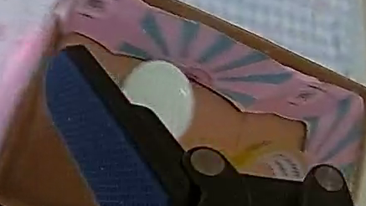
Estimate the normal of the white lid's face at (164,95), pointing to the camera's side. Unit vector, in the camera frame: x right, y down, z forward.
(0.49, -0.16, -0.86)

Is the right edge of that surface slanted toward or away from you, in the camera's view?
away

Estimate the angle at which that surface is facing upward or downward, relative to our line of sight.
up by 11 degrees

